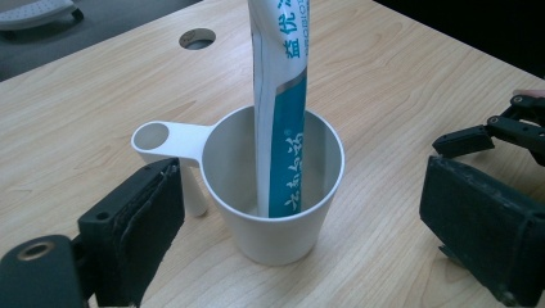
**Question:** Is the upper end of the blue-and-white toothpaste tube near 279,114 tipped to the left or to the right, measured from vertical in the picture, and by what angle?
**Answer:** 0 degrees

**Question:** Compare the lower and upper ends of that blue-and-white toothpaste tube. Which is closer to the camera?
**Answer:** upper

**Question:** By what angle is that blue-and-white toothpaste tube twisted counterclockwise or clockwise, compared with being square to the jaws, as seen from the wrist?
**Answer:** 1 degree CCW

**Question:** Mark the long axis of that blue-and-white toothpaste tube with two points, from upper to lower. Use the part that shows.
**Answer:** 279,0 and 280,217

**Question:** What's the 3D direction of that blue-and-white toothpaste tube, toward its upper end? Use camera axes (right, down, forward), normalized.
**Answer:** [-0.01, -0.87, -0.50]

